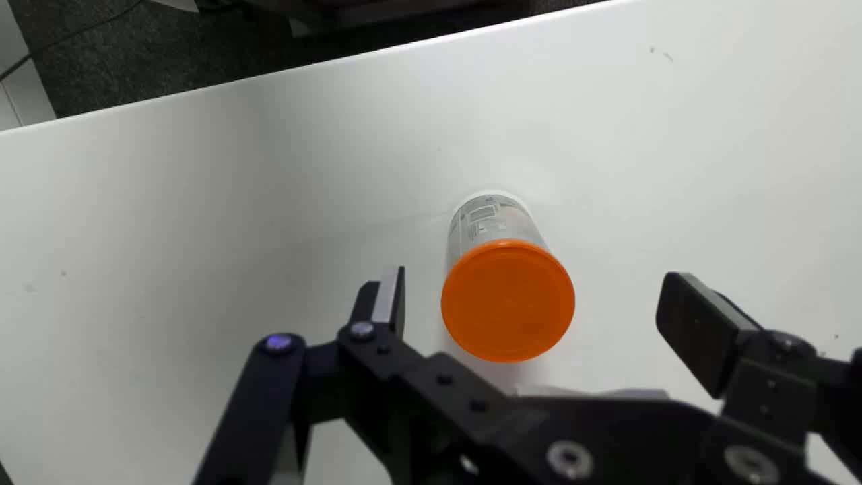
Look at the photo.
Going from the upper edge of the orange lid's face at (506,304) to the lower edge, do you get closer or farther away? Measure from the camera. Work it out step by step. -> Normal (right, down, forward): x=-0.07, y=0.34, z=-0.94
Result: farther away
